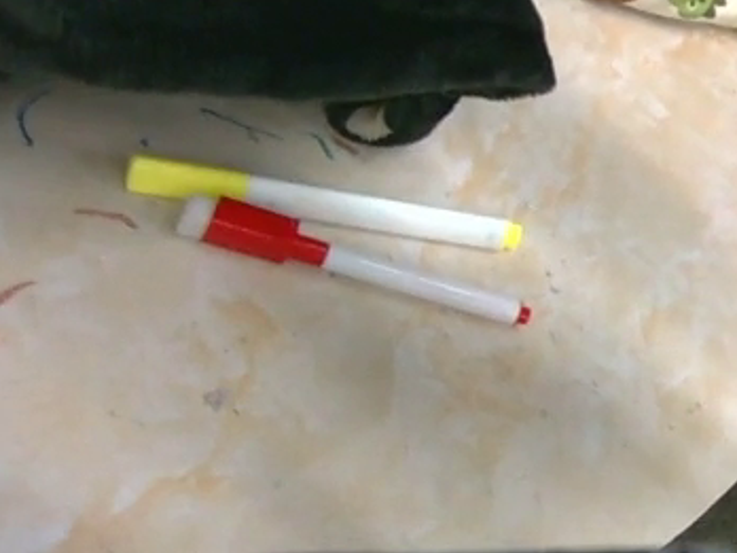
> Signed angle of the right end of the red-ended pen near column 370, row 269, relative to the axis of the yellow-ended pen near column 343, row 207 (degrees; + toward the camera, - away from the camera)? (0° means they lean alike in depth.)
4
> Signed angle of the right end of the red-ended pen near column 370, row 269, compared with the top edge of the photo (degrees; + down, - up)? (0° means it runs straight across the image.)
17
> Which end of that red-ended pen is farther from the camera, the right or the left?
the right end
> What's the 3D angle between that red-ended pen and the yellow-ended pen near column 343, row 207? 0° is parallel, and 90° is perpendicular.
10 deg
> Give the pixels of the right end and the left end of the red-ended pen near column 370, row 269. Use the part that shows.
column 530, row 318 and column 183, row 211
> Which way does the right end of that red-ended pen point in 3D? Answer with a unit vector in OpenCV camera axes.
(0.93, 0.32, 0.20)
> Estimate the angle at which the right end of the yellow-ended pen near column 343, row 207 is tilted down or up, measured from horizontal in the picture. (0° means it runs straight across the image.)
11 deg down
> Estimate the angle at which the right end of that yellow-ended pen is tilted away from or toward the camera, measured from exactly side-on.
14 deg away from the camera
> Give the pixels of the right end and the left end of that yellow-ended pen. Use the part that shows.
column 521, row 240 and column 128, row 167
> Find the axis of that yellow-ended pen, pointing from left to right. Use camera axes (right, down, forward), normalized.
(0.95, 0.15, 0.27)
